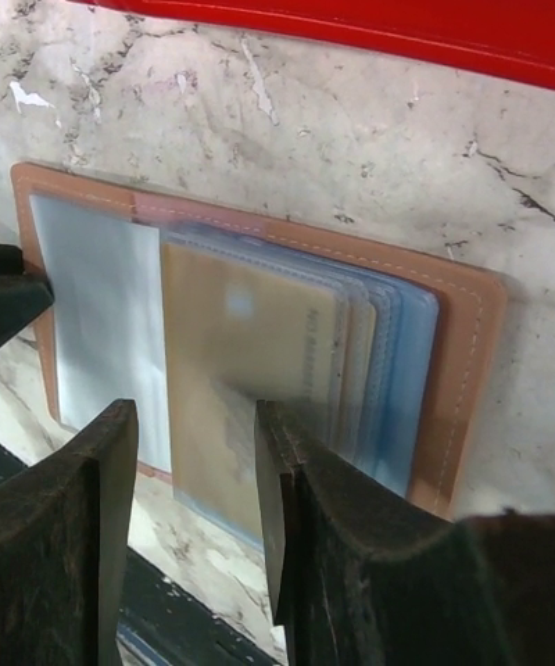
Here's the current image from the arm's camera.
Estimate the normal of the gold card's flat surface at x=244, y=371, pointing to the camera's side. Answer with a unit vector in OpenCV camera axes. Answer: [-0.51, 0.38, -0.77]
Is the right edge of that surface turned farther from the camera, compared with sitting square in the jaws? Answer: nope
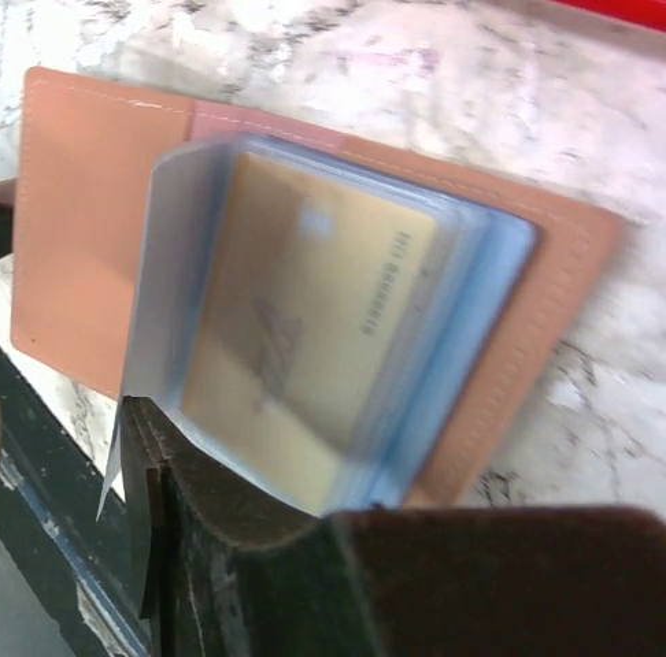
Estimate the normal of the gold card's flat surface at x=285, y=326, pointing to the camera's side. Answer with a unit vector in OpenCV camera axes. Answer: [-0.38, 0.28, -0.88]
